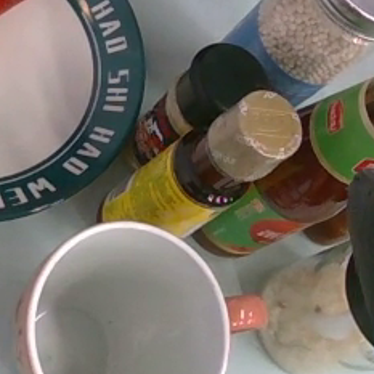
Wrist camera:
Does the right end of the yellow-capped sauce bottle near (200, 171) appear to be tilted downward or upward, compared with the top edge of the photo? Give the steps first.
Ends: right (298, 116); left (102, 226)
Result: Upward
